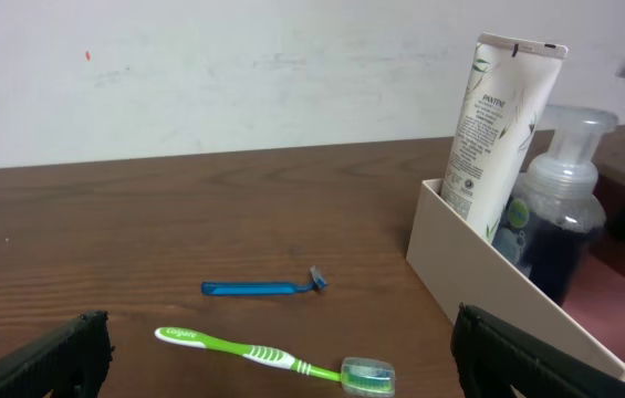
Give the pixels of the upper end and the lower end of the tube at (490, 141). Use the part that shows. (521, 34) and (463, 234)
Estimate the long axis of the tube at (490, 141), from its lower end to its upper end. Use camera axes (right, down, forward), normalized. x=0.07, y=-0.90, z=-0.43
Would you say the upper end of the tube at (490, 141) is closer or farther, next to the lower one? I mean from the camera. Closer
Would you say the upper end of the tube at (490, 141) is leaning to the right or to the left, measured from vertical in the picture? Right
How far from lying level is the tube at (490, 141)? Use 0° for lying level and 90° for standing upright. 83°
